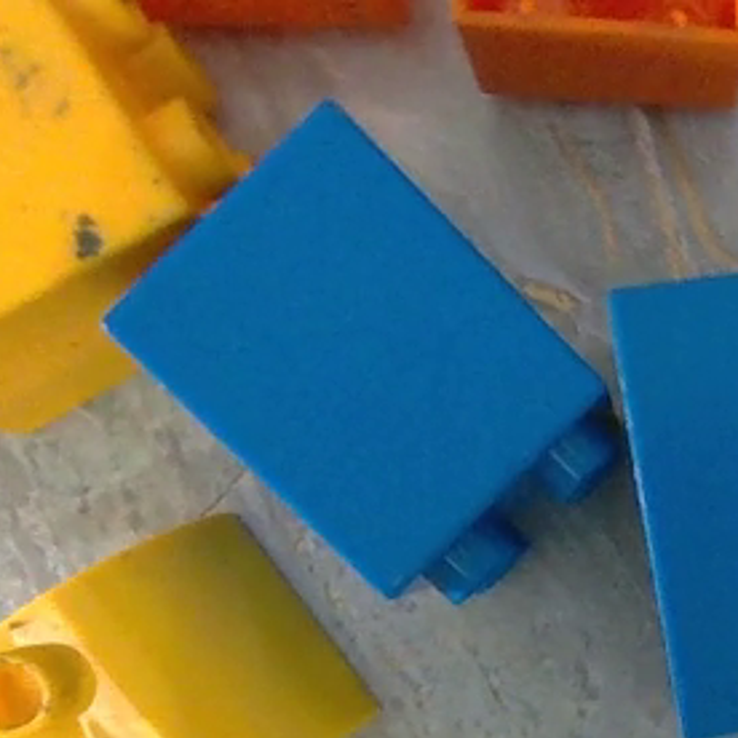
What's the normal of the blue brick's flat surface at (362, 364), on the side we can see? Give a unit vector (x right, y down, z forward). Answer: x=-0.25, y=-0.14, z=-0.96
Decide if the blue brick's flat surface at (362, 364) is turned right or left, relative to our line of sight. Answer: Left
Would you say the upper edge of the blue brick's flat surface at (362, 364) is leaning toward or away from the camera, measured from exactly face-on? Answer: Away from the camera
